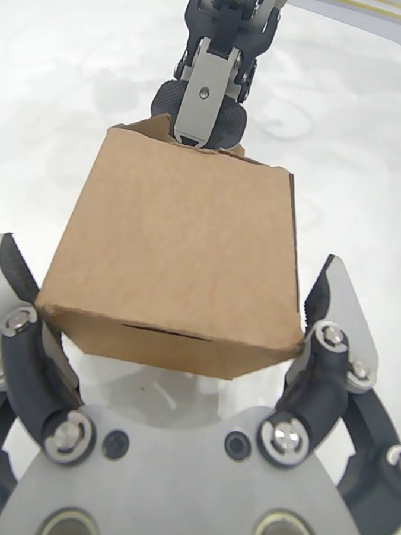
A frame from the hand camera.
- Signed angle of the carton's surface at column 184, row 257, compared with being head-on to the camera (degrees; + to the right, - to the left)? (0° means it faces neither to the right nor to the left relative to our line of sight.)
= 10
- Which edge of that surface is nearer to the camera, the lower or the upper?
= the lower edge
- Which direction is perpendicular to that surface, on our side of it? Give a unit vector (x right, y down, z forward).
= (0.20, -0.39, -0.90)
